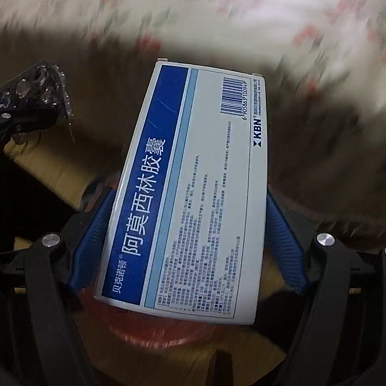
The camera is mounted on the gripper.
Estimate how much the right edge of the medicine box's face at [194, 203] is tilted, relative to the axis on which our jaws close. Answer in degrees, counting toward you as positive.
-2

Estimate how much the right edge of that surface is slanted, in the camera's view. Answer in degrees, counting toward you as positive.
-4

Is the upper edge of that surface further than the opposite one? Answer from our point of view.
yes

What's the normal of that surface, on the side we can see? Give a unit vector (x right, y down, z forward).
[0.06, -0.30, -0.95]

